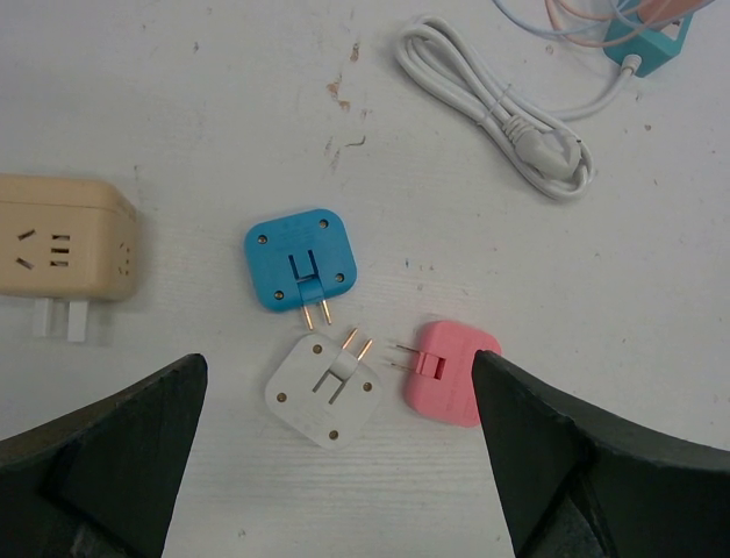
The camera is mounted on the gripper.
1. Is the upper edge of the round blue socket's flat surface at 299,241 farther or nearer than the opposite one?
farther
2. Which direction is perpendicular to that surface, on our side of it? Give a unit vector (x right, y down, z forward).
x=0.25, y=-0.08, z=-0.97
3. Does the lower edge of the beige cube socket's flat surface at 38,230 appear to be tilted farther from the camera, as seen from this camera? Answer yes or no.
no
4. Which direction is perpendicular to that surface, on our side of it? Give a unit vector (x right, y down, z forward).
x=0.27, y=-0.09, z=-0.96
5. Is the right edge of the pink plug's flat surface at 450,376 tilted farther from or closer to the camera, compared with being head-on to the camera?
farther
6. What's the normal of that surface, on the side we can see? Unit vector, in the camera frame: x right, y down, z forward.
x=0.23, y=-0.10, z=-0.97
